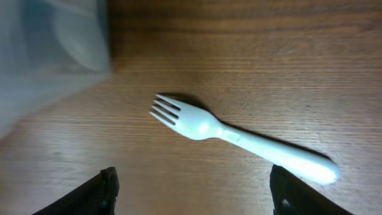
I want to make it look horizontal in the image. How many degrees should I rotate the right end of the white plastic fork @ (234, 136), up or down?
Turn it up by 21 degrees
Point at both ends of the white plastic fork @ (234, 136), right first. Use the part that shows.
(338, 177) and (152, 105)
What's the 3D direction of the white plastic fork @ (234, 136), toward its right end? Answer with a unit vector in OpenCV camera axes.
x=0.93, y=0.36, z=0.04
